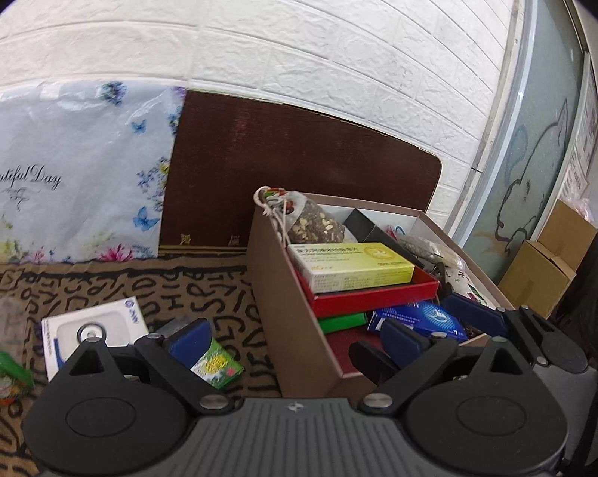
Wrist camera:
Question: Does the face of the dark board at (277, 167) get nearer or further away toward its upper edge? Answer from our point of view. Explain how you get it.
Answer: Normal (right, down, forward): x=0.37, y=0.51, z=-0.78
Result: Nearer.

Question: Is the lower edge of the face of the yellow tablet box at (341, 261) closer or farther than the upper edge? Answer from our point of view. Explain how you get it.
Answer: Normal (right, down, forward): x=0.13, y=-0.93, z=-0.35
Result: Closer.

